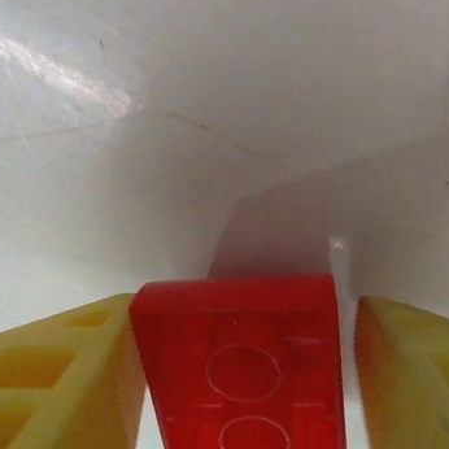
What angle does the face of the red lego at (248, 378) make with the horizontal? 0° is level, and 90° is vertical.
1°
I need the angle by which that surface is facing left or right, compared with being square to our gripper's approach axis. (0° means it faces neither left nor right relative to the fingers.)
3° left
